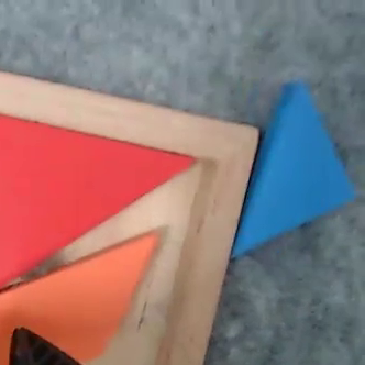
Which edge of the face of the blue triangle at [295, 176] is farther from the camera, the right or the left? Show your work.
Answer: Normal (right, down, forward): (0.29, -0.07, -0.96)
Result: Right
